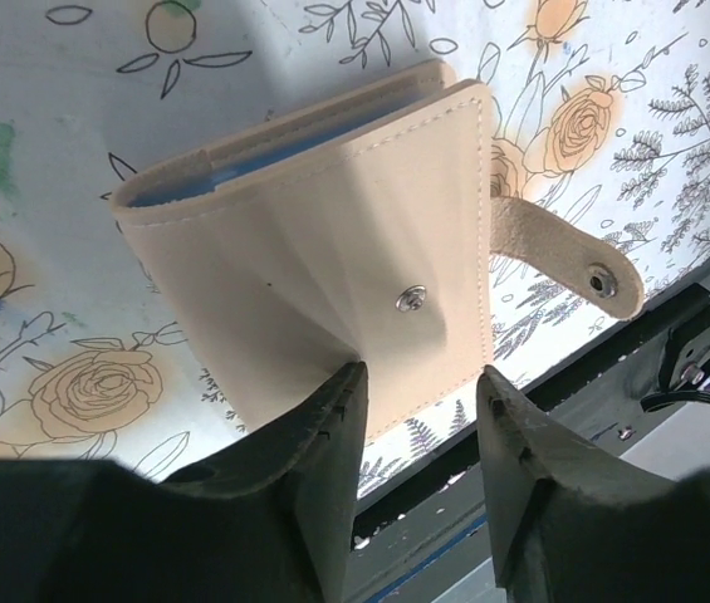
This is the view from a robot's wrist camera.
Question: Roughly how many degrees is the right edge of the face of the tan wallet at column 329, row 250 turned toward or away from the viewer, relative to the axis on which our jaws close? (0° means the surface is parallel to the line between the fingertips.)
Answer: Away by 31°

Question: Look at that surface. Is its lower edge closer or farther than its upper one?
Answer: Farther

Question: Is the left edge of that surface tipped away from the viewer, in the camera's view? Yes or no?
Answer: No

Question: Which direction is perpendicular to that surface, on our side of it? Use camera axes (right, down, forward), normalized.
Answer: (0.43, 0.58, -0.70)

